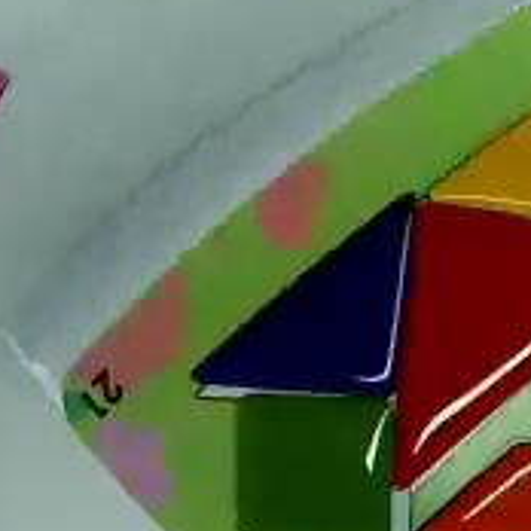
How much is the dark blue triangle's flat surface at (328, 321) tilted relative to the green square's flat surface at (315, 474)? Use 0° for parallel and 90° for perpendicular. 1°
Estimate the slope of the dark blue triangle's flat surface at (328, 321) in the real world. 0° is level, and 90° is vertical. 1°
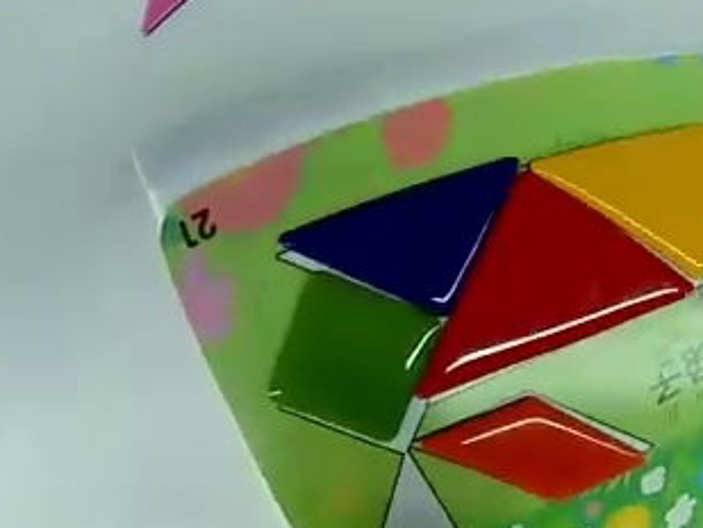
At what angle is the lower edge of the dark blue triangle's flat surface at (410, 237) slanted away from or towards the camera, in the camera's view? 6° towards
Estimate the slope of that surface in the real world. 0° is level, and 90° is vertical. 1°
